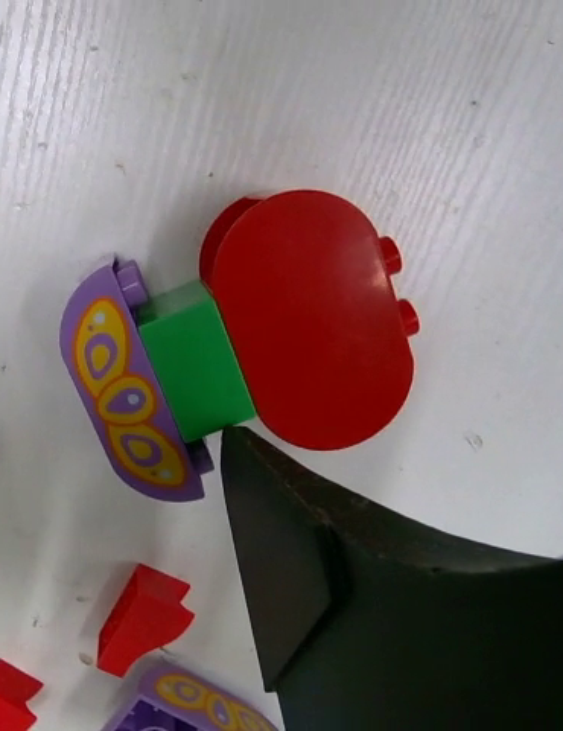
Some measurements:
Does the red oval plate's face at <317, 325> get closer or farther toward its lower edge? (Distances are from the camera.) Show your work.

Normal (right, down, forward): [0.25, 0.28, -0.92]
Result: Farther.

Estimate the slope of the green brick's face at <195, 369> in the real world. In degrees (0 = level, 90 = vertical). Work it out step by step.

Normal (right, down, forward): [0.23, 0.26, -0.94]
Up: [0.23, 0.28, -0.93]
Result: 1°.

